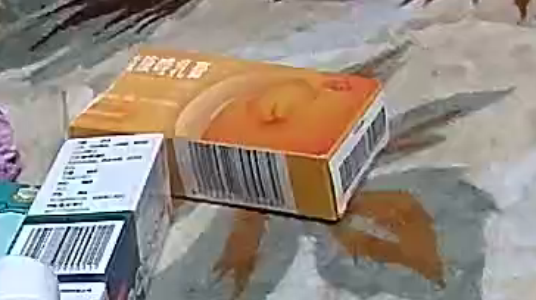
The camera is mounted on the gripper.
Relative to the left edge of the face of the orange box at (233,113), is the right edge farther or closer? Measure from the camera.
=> closer
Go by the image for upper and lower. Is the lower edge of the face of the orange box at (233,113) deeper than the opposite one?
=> nope
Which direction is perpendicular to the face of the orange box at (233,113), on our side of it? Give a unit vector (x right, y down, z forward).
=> x=-0.21, y=-0.77, z=-0.60
